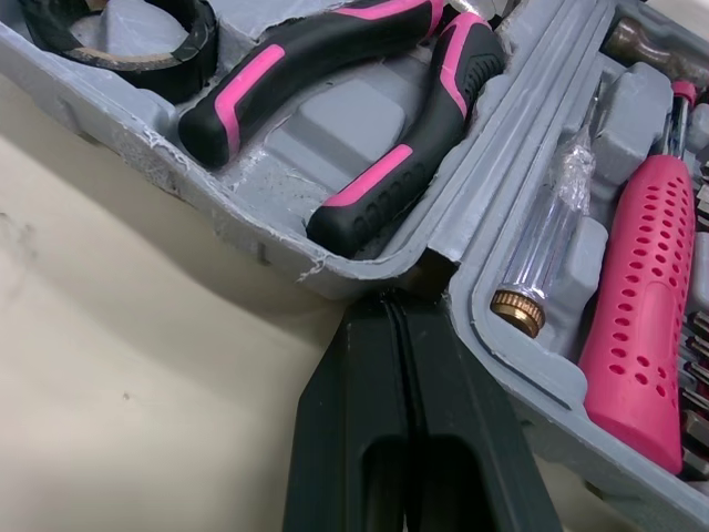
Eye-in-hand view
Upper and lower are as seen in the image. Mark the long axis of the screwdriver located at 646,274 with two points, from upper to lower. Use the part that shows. 682,81 and 612,454
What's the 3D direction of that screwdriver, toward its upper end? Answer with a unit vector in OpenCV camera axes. x=0.50, y=-0.67, z=0.55
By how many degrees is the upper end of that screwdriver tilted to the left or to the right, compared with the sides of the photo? 11° right
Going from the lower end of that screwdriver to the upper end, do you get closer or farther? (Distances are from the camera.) farther
